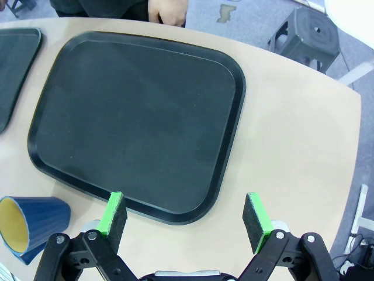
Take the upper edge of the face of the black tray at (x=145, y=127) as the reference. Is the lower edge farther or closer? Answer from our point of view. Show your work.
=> Normal (right, down, forward): x=-0.06, y=-0.13, z=-0.99
Result: closer
